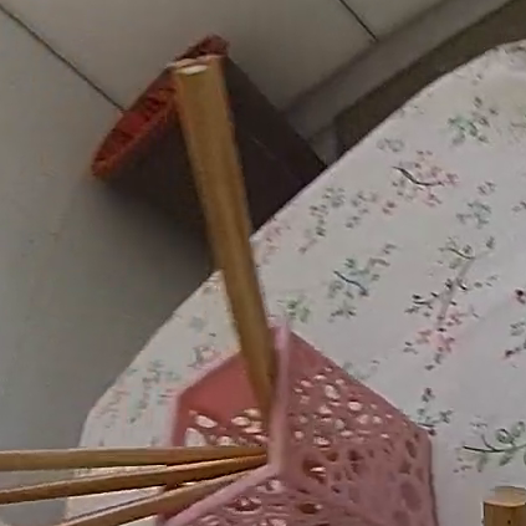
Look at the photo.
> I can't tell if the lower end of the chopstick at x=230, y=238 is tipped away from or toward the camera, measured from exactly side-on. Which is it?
away
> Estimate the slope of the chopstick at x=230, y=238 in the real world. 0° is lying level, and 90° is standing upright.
55 degrees
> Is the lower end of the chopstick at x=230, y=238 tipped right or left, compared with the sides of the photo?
right
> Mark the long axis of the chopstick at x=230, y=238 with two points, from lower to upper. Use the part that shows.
x=275, y=415 and x=194, y=60
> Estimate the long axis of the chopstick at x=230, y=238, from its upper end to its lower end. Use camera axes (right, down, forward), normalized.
x=0.22, y=0.91, z=0.34
